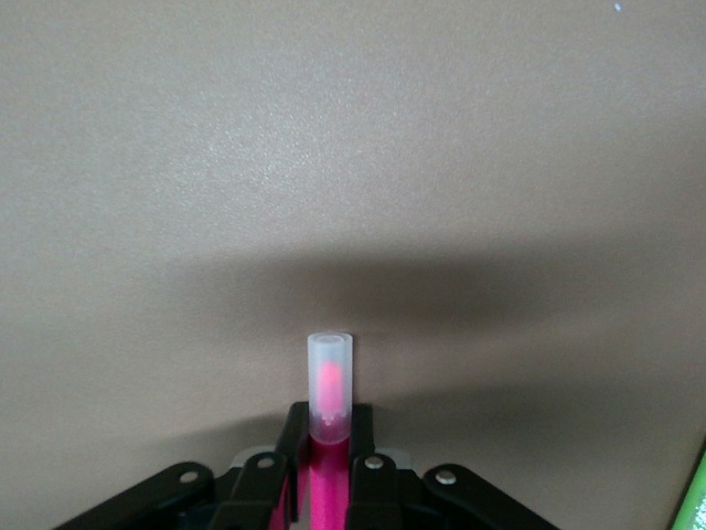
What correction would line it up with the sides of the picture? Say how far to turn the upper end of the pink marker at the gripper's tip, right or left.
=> 0 degrees.
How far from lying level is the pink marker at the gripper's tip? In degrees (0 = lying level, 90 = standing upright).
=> 7 degrees.
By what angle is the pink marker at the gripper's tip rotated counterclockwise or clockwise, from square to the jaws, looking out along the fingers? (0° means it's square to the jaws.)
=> Clockwise by 1 degree.
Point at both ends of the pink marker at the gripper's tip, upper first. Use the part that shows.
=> (x=329, y=334) and (x=329, y=529)
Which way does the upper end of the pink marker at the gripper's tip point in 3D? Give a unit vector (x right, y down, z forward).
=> (0.00, -1.00, -0.01)
